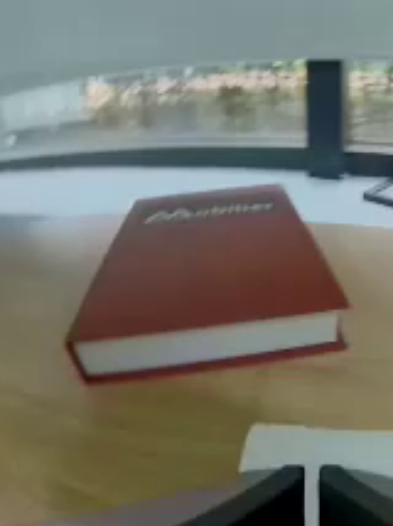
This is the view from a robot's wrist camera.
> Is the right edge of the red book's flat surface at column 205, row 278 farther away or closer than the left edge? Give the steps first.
Normal (right, down, forward): x=-0.19, y=-0.86, z=-0.48
Result: Closer
